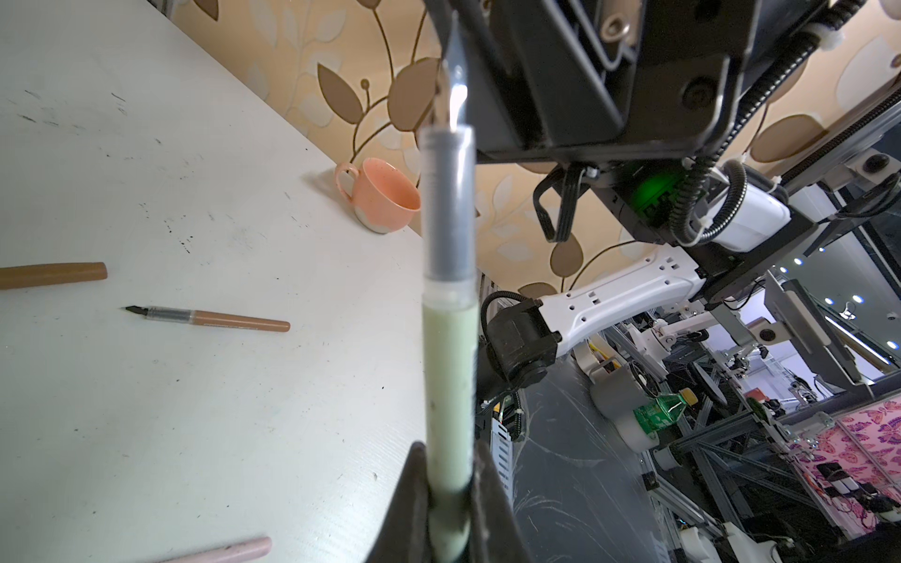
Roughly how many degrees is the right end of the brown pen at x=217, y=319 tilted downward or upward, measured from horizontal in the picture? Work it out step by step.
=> Ends: right x=289, y=327; left x=124, y=310
Result: Down by 6 degrees
